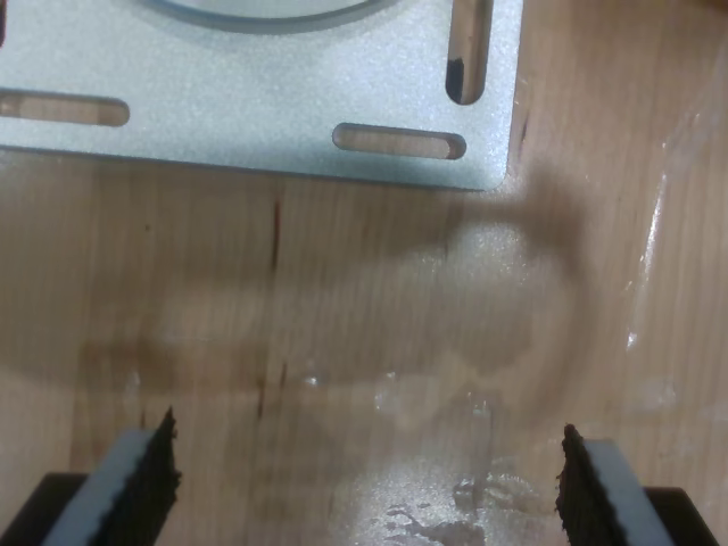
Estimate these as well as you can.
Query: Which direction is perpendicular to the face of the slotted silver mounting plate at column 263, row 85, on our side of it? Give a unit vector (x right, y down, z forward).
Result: (0.08, 0.15, -0.98)
